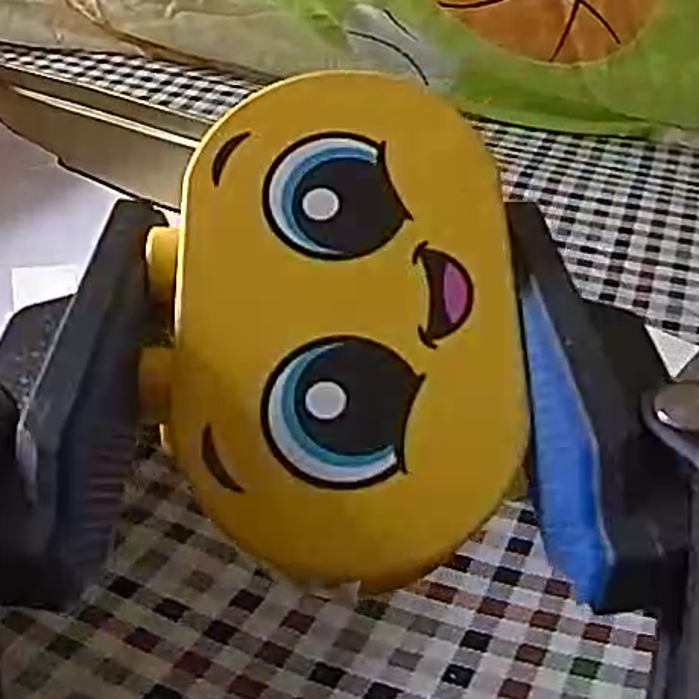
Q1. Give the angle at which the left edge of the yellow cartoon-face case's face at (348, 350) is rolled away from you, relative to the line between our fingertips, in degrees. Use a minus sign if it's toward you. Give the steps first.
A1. Normal (right, down, forward): x=0.00, y=-0.32, z=-0.95
Line between the fingertips: x=1.00, y=0.00, z=0.04
Result: 2

